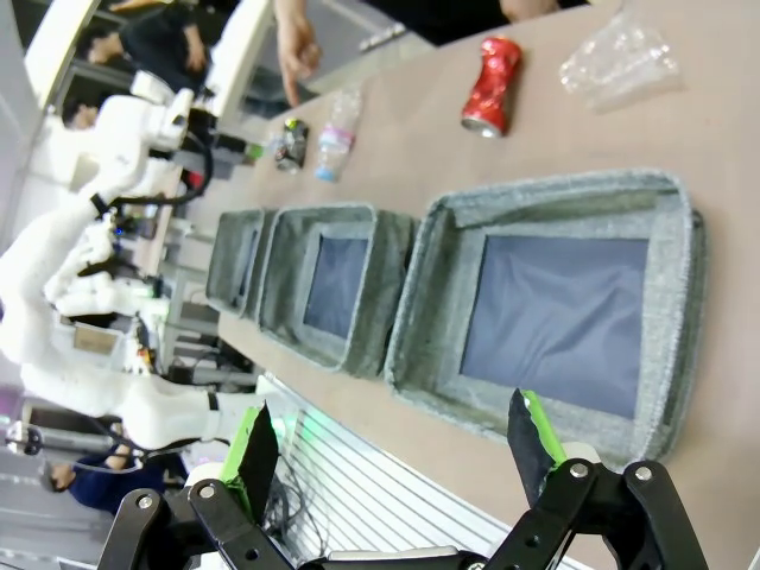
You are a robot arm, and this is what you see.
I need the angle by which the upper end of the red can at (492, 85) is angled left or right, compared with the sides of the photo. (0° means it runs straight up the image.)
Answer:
right by 17°
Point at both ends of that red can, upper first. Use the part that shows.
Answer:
(506, 37) and (477, 133)
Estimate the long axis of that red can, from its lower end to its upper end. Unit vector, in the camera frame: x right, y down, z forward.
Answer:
(0.31, -0.95, -0.11)
